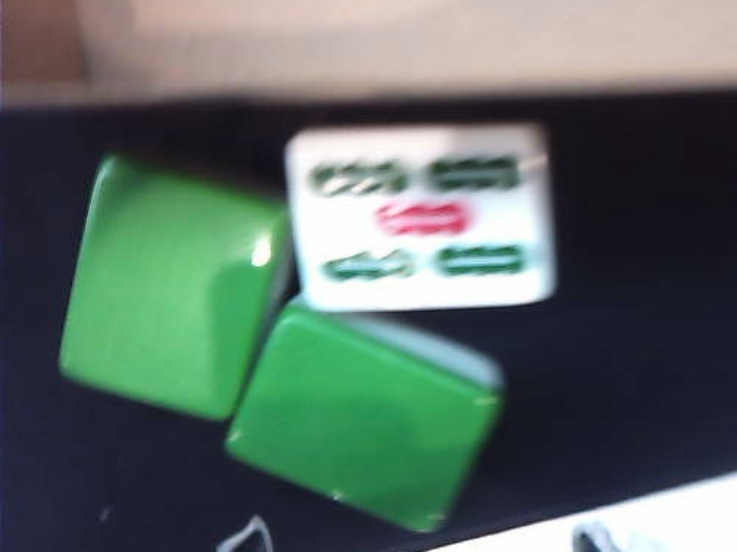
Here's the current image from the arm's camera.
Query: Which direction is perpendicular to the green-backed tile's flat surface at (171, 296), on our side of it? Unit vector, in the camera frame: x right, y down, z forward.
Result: [-0.16, 0.19, -0.97]
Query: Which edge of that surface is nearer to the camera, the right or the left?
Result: The right edge.
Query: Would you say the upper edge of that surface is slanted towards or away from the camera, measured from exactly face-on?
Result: Towards the camera.
